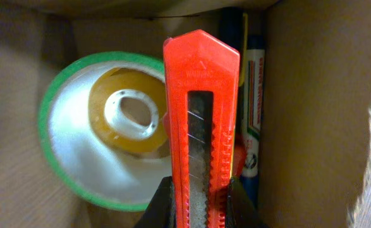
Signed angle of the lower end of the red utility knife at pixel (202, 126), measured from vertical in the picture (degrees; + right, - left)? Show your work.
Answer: Ends: lower (202, 227); upper (202, 30)
Result: 0
